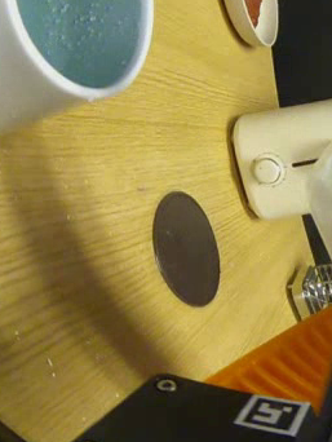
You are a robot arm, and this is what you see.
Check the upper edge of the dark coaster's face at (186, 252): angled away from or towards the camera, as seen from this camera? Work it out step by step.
Normal (right, down, forward): x=0.81, y=-0.14, z=-0.57
Result: away
